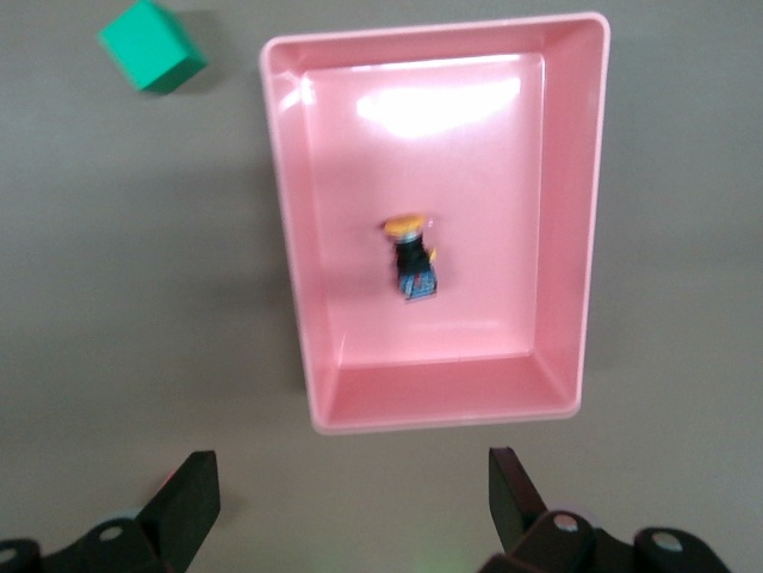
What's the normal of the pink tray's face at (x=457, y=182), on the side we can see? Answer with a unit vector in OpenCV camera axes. x=-0.01, y=0.34, z=-0.94
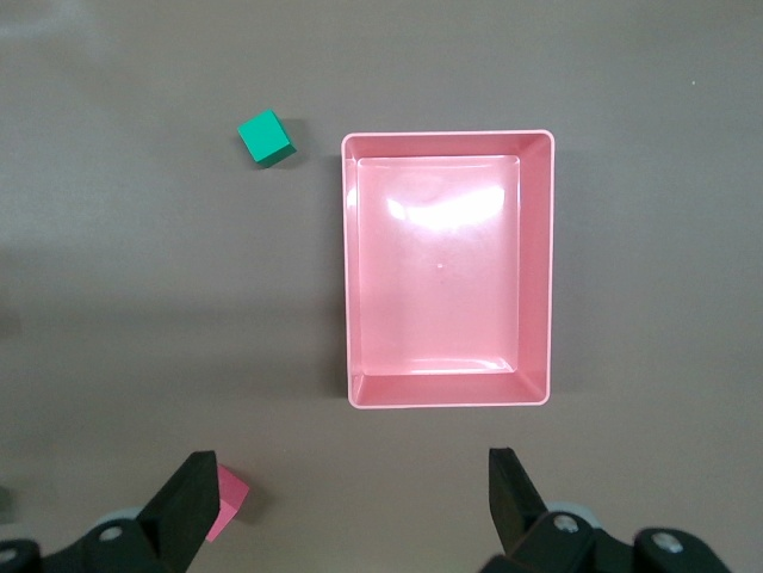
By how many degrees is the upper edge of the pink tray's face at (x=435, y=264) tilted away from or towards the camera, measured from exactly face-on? 4 deg towards the camera
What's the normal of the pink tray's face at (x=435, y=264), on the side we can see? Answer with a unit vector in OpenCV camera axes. x=-0.03, y=0.11, z=-0.99
